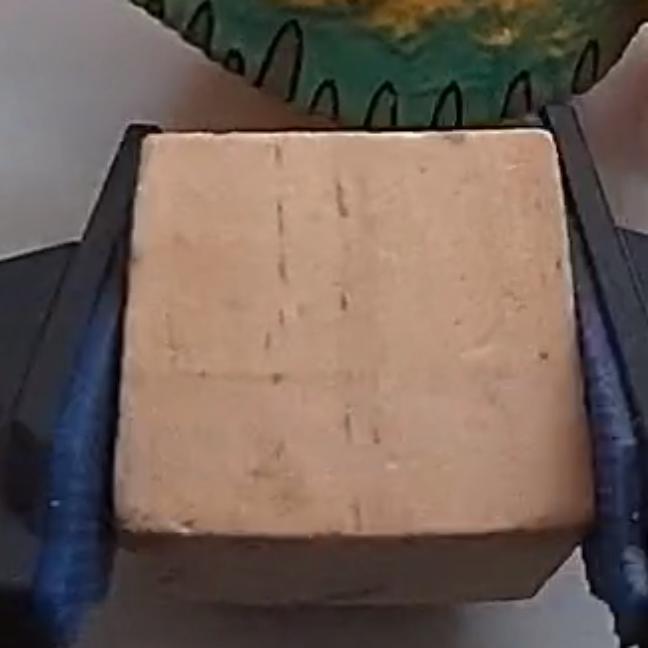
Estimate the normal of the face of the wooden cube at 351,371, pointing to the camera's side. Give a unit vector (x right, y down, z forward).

x=-0.01, y=-0.43, z=-0.90

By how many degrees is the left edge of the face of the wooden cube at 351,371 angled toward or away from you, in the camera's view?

0 degrees.

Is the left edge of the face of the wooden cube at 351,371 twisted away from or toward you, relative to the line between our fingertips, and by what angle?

0 degrees.

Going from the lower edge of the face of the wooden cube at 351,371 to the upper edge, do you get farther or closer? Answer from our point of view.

Farther.

